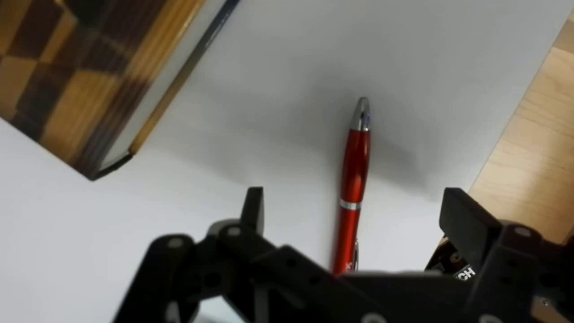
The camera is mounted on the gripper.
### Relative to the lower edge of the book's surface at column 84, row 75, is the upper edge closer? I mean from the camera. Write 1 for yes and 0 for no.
1

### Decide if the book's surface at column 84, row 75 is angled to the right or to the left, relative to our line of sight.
left

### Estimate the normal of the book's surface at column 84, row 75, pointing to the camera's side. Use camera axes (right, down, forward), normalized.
[-0.08, 0.33, -0.94]

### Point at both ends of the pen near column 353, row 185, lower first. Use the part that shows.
column 342, row 275 and column 363, row 97

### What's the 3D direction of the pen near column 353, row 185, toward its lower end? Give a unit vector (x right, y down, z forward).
[-0.05, 0.95, 0.31]

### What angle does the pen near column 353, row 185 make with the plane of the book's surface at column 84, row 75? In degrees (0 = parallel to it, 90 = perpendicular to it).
2 degrees

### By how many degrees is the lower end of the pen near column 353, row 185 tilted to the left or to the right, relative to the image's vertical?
left by 7 degrees

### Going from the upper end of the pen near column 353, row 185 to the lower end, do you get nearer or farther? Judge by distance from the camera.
farther

